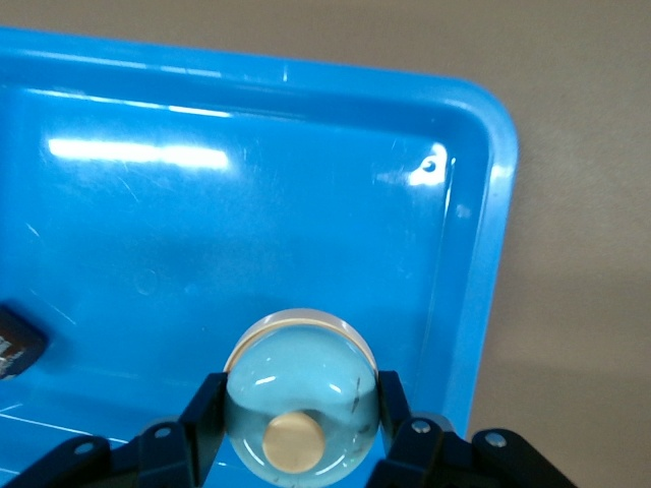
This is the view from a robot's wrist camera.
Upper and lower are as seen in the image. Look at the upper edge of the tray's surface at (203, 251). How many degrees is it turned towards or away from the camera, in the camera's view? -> Towards by 7 degrees.
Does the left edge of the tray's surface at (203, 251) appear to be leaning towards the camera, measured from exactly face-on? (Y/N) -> N
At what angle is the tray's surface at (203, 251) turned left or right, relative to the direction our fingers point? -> Left by 7 degrees.
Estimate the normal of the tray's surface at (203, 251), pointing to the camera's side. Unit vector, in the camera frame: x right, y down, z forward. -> x=-0.12, y=0.09, z=-0.99
